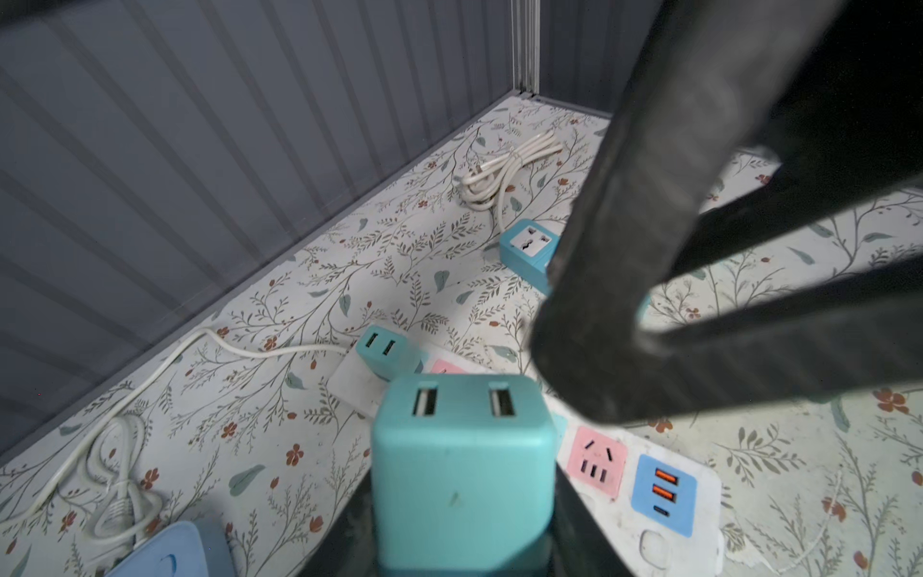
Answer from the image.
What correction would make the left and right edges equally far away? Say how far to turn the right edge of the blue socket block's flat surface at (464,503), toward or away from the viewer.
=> Turn it toward the viewer by 2 degrees
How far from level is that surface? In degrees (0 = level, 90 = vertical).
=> 46 degrees
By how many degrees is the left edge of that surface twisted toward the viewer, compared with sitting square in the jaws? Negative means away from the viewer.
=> 0
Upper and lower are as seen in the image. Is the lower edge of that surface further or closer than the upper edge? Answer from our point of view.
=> Further
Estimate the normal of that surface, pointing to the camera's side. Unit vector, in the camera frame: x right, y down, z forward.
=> [0.01, 0.11, -0.99]
